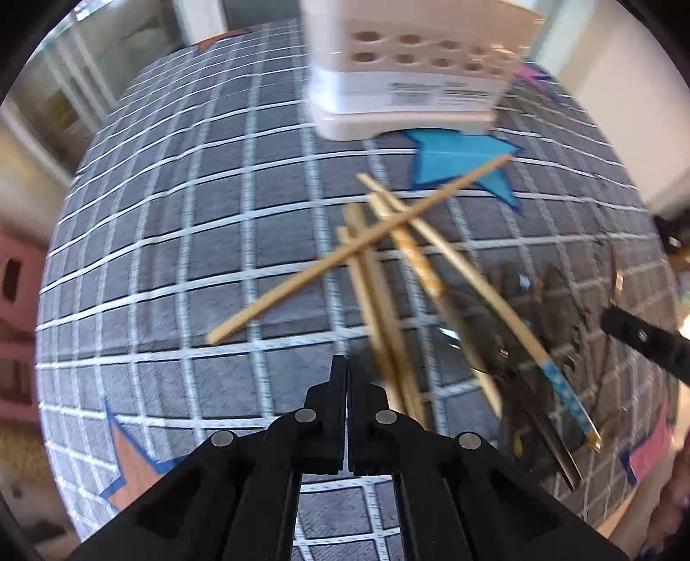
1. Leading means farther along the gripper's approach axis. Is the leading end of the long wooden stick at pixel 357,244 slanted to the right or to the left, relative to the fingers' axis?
To the right
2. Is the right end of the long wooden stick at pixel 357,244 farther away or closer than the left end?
Farther away
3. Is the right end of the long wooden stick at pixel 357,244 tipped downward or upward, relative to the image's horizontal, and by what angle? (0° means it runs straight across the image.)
32 degrees upward
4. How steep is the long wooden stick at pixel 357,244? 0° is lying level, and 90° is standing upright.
1 degree
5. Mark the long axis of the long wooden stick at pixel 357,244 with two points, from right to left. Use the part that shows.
511,156 and 208,343
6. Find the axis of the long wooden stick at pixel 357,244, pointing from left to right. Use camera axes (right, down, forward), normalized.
(0.83, -0.54, 0.15)
